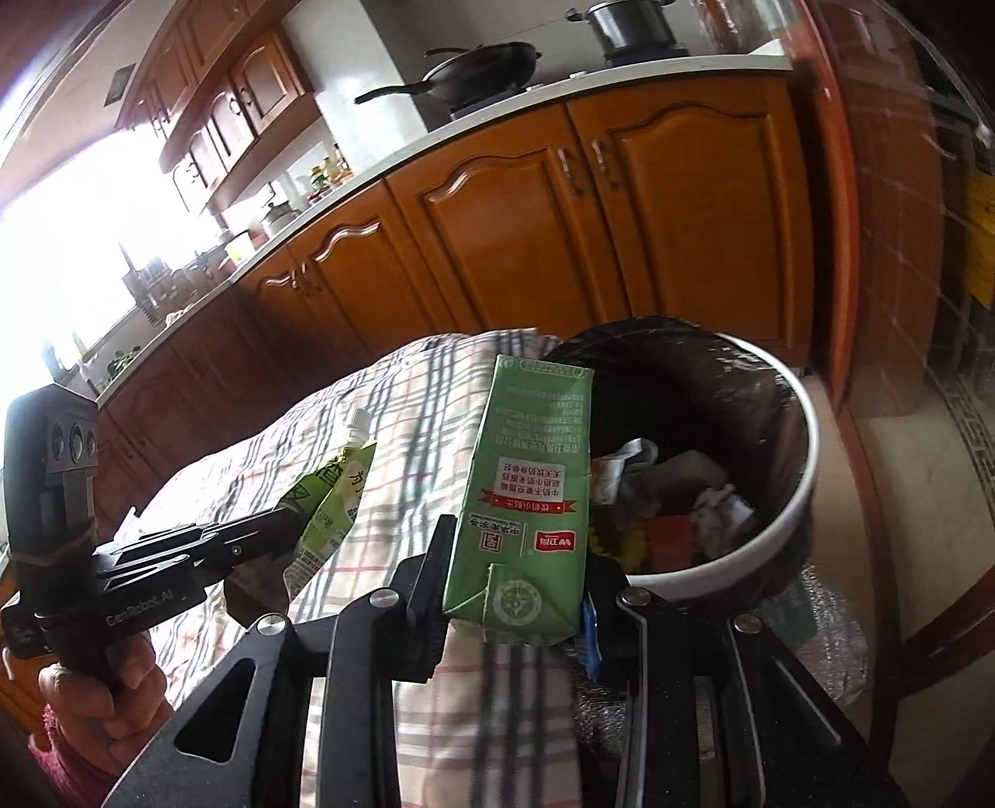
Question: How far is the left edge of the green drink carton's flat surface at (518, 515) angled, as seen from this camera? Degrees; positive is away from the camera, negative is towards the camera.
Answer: -3

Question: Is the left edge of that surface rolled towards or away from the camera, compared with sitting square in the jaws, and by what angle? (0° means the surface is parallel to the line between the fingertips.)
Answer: Towards by 1°

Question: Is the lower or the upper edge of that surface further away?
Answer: Upper

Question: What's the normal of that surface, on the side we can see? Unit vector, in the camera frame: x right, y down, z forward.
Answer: [0.01, -0.61, -0.79]

